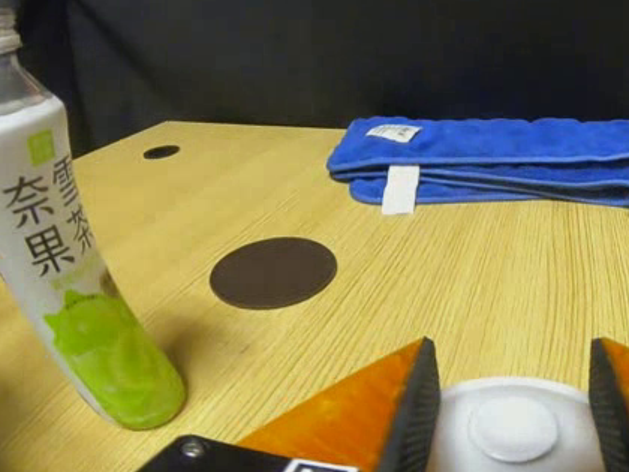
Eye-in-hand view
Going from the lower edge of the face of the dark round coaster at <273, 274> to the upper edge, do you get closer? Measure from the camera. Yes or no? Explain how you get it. Normal (right, down, forward): [-0.16, -0.86, -0.48]
Result: No.
